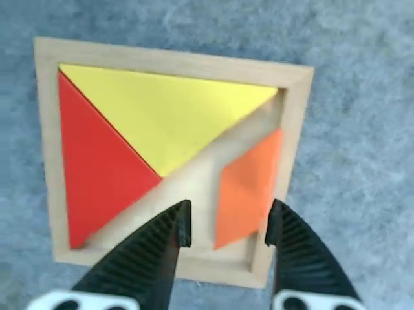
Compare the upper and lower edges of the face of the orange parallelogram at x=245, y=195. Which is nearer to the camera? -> upper
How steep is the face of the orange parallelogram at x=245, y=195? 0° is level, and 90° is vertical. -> 14°
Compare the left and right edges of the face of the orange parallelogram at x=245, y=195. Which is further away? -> left
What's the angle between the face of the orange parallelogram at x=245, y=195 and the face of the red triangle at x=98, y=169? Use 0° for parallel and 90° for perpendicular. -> 14°
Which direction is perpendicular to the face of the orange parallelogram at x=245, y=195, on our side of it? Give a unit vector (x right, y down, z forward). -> (-0.32, 0.30, -0.90)
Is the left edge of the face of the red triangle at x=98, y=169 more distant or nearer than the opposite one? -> more distant
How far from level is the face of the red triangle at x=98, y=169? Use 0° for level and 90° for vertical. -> 1°
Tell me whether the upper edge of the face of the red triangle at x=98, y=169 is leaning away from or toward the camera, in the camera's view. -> toward
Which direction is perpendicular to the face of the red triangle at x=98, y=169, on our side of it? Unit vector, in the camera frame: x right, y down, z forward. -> (-0.09, 0.34, -0.94)
